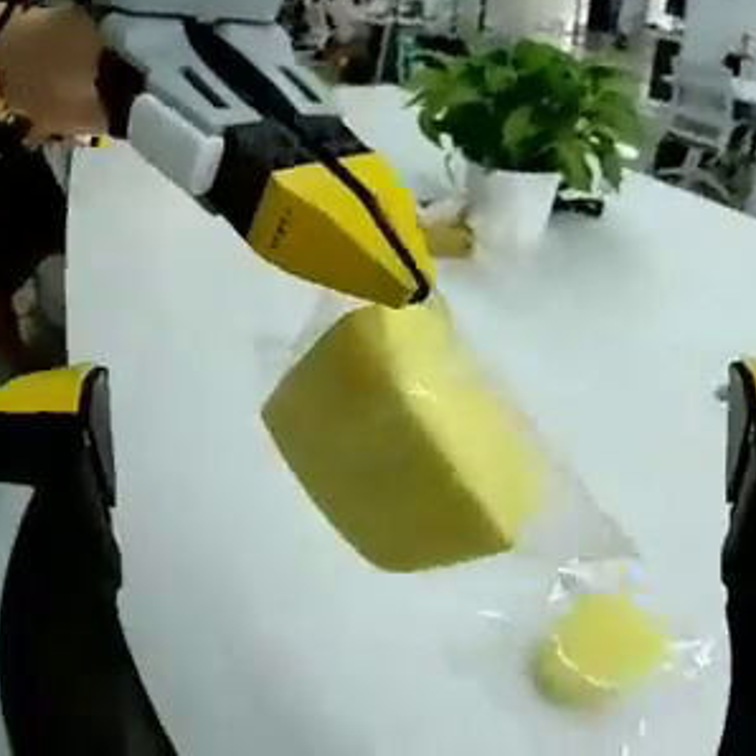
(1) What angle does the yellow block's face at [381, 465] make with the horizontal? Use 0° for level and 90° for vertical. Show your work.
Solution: Normal (right, down, forward): x=-0.54, y=0.31, z=-0.79
Up: x=0.02, y=-0.75, z=-0.66
Result: 74 degrees
